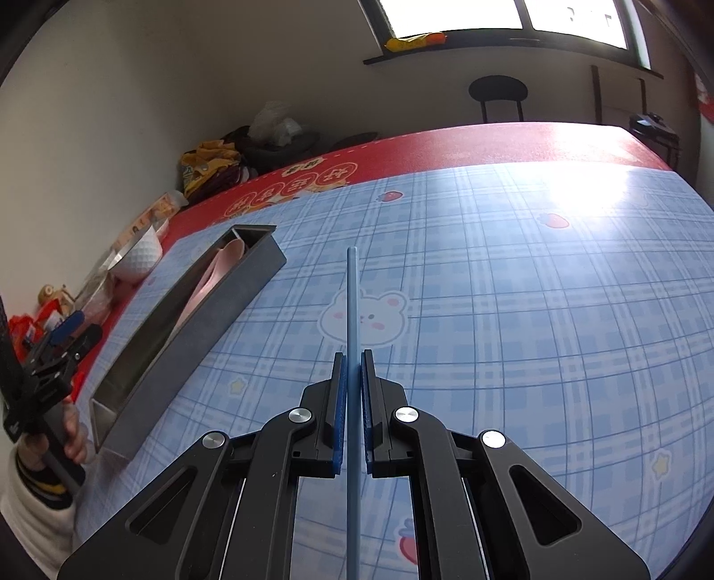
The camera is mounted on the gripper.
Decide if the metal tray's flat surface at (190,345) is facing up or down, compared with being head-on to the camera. Down.
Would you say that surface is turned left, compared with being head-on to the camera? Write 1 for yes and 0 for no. 0
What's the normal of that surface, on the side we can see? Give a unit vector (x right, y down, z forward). [0.83, 0.28, -0.49]
